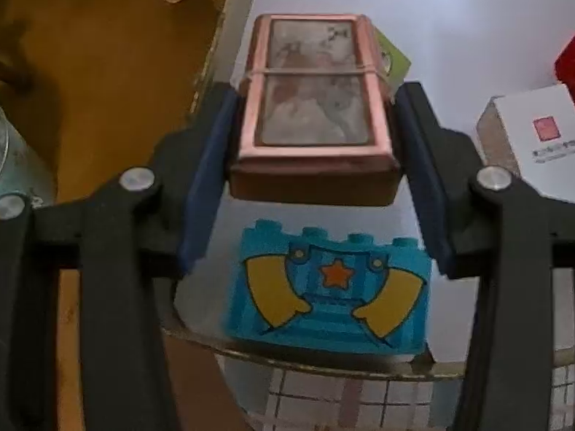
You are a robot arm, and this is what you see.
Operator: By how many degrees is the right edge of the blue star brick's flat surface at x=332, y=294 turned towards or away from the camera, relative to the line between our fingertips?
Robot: 6° away from the camera
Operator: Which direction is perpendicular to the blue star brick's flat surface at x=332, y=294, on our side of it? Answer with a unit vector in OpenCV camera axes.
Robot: x=0.06, y=-0.22, z=-0.97
